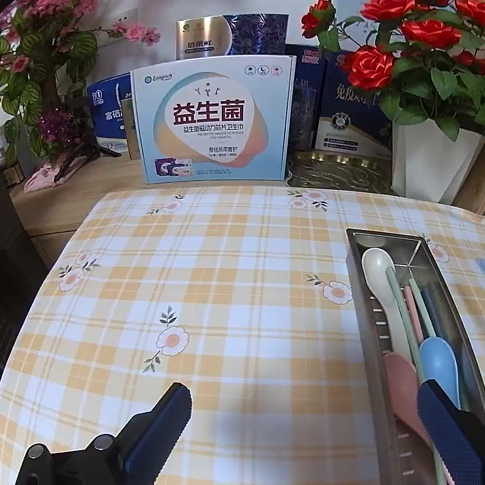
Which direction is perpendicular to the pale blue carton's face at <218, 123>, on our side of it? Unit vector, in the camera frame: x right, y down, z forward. (-0.09, 0.64, -0.76)
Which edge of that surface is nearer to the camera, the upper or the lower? the upper edge
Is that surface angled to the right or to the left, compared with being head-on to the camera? to the left
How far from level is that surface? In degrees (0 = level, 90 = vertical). 89°
